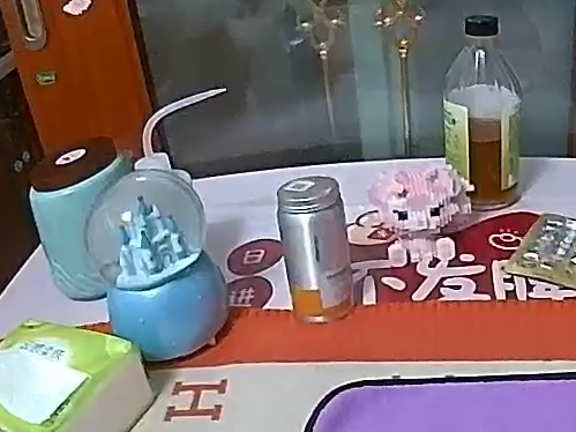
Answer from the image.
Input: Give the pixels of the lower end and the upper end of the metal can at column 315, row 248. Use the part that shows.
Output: column 325, row 321 and column 306, row 176
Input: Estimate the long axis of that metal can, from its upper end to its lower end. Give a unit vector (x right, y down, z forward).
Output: [0.15, 0.93, 0.34]
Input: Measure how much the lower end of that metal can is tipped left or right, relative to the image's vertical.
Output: 7 degrees right
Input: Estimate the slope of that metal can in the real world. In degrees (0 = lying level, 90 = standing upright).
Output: 82 degrees
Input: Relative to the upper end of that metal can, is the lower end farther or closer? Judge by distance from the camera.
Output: farther
